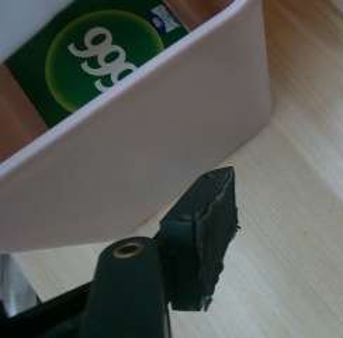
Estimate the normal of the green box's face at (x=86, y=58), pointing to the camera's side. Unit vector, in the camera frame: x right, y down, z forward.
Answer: x=-0.37, y=-0.20, z=-0.91
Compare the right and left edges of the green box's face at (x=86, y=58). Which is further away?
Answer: Left.
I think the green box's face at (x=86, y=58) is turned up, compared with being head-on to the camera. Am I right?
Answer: Yes.
